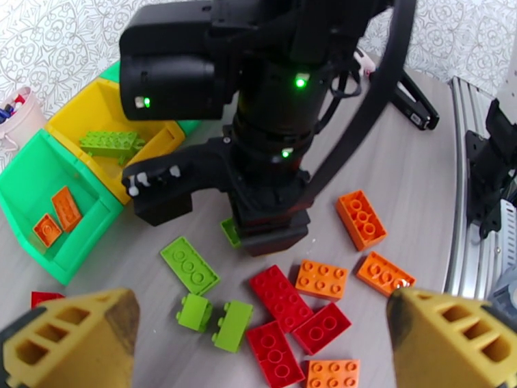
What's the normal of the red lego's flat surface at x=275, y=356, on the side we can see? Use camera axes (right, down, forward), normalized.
x=-0.05, y=-0.54, z=-0.84
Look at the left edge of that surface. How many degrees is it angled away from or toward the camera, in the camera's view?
0°.
